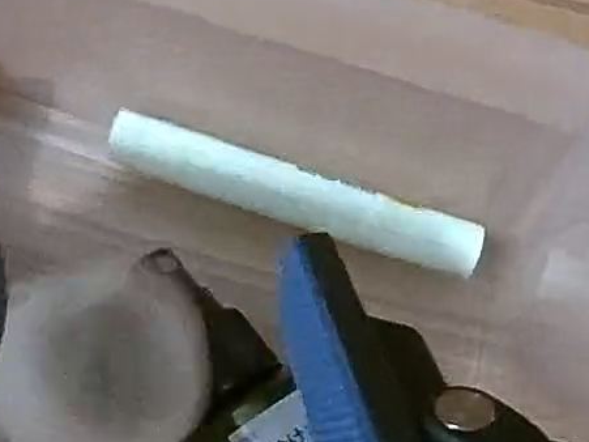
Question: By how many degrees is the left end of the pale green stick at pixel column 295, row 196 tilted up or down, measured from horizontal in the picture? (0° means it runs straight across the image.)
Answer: 19° up

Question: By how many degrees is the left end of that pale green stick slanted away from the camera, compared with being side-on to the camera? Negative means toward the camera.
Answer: 2

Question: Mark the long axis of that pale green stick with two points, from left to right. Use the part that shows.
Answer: column 109, row 131 and column 481, row 257

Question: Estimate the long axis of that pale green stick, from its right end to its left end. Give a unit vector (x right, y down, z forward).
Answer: x=-0.94, y=-0.33, z=0.02

